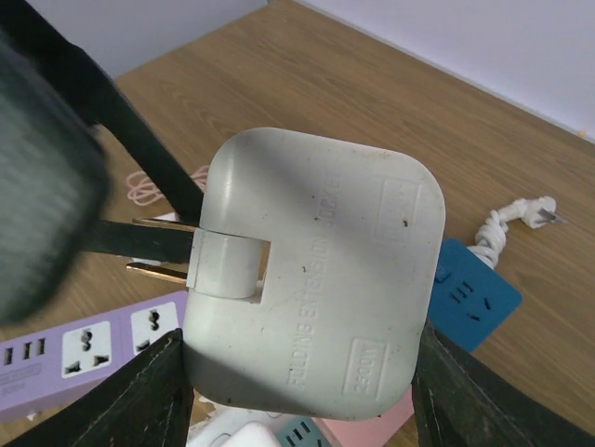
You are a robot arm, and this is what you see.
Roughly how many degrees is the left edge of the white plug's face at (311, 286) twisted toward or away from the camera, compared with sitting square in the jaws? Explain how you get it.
Normal (right, down, forward): [0.06, 0.05, -1.00]
Line between the fingertips: [1.00, -0.01, -0.01]
Result: 4° toward
